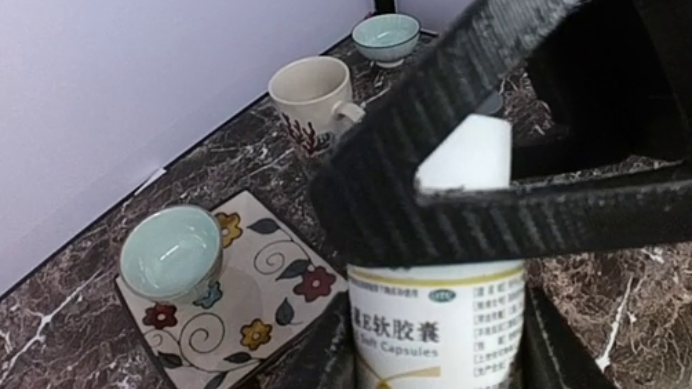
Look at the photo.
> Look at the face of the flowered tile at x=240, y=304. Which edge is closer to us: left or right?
Right
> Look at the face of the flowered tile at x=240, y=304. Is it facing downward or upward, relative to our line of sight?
Up
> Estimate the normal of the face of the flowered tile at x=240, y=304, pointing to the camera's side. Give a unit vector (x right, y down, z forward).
[-0.20, -0.66, -0.72]
